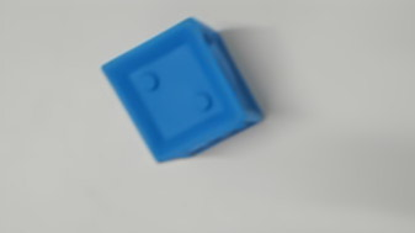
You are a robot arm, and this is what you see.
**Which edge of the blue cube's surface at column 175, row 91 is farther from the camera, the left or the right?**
Left.

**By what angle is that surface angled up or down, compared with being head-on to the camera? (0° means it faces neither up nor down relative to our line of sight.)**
4 degrees up.

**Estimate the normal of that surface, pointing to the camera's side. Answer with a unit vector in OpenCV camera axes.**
(-0.29, -0.03, -0.96)

